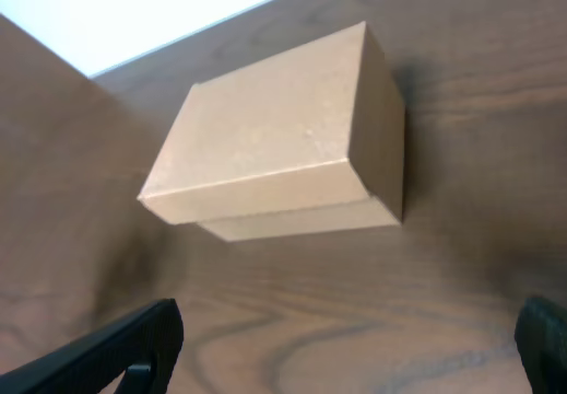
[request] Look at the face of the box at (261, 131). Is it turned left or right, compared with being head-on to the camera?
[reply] left
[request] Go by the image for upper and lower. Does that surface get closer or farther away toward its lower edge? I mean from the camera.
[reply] closer
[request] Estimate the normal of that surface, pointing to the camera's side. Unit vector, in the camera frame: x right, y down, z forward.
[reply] [-0.56, -0.47, -0.69]
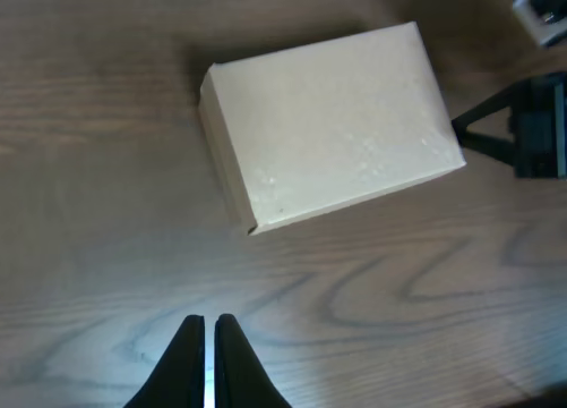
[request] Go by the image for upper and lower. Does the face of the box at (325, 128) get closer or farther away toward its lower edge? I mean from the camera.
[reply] closer
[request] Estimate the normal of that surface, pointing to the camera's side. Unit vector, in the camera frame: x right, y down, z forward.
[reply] [0.33, -0.11, -0.94]
